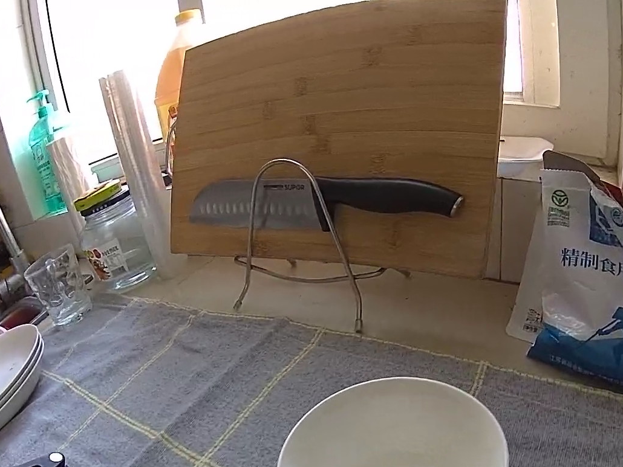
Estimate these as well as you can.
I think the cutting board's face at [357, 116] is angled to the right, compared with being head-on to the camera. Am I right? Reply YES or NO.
NO
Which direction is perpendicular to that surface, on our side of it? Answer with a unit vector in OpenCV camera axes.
(-0.56, 0.00, -0.83)
